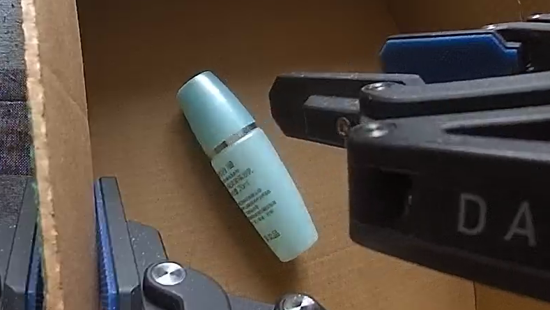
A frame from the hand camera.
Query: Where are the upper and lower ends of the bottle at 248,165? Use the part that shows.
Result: 190,79 and 301,253
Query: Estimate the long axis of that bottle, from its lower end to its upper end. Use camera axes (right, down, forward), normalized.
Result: [-0.56, -0.83, -0.05]
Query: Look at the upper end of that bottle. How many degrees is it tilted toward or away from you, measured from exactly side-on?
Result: Toward by 2 deg
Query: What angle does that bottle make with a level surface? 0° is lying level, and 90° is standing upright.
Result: 3 deg
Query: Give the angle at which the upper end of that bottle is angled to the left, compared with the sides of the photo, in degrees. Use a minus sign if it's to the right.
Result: 33
